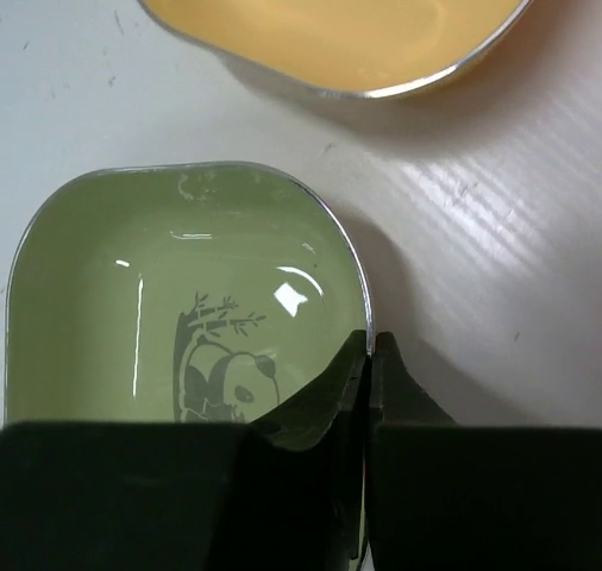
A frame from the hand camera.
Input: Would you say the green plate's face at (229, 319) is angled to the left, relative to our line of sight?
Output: yep
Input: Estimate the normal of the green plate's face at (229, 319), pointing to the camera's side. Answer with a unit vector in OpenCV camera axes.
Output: x=-0.47, y=0.05, z=-0.88
